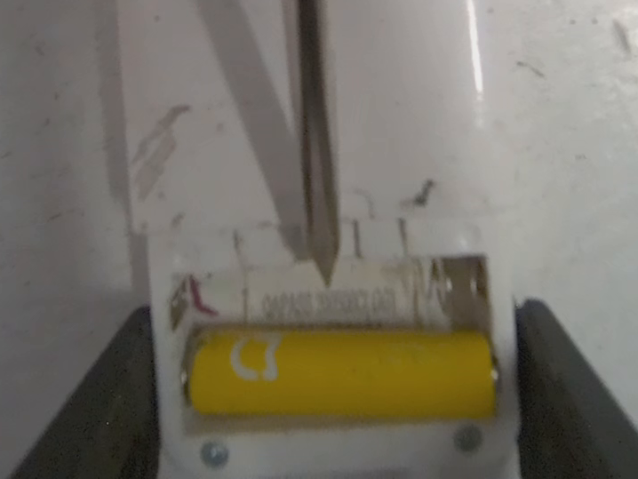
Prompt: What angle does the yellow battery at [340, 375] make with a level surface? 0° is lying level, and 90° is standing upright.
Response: 1°

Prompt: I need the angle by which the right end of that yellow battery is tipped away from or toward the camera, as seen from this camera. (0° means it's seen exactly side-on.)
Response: 0°

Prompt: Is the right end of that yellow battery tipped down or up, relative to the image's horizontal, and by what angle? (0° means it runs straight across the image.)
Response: 1° down

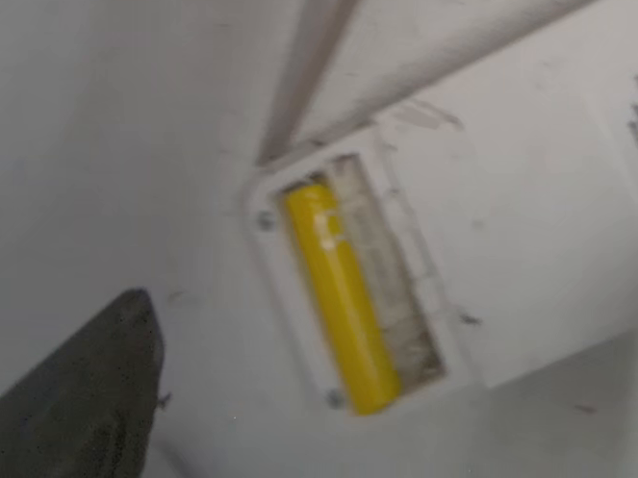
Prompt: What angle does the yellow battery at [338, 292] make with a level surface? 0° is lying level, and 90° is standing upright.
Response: 2°

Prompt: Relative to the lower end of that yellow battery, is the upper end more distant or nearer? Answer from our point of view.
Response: nearer

